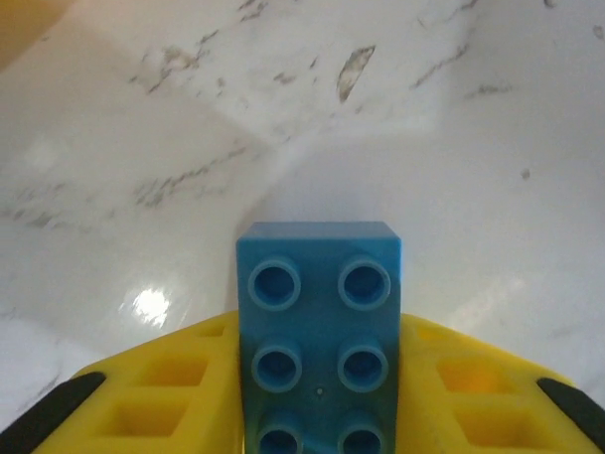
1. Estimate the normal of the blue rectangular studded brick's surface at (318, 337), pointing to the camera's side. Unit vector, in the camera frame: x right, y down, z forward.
x=-0.03, y=0.13, z=-0.99
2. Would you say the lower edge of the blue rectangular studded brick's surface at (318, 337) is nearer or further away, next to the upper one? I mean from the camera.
further away
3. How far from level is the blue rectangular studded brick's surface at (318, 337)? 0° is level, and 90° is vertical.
3°
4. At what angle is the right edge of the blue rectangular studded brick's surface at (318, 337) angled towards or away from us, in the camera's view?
0°
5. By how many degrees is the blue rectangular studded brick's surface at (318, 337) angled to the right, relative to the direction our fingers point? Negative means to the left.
1
